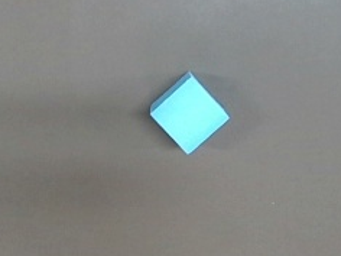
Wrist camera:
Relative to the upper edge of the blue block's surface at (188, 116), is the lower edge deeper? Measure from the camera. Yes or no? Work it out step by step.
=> Normal (right, down, forward): x=0.00, y=0.18, z=-0.98
Result: yes
